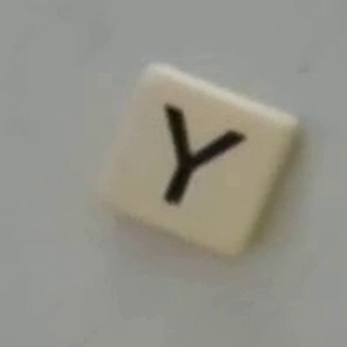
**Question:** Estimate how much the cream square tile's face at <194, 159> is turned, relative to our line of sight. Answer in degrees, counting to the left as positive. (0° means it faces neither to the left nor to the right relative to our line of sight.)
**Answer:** 23

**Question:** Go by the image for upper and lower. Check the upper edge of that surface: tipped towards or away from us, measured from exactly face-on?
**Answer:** Towards.

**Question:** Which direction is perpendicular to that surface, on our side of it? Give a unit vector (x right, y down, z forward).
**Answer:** x=-0.40, y=0.14, z=-0.90

